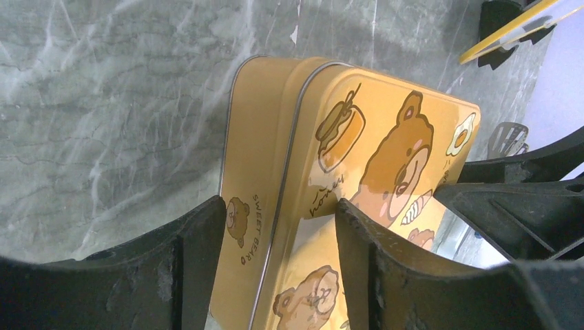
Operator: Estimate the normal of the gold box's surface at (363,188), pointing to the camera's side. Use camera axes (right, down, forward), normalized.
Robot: (0.62, 0.36, -0.70)
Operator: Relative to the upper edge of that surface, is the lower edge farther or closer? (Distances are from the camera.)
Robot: farther
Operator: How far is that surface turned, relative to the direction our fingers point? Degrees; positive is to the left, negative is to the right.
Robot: -41
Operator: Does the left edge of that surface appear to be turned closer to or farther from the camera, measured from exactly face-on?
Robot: closer
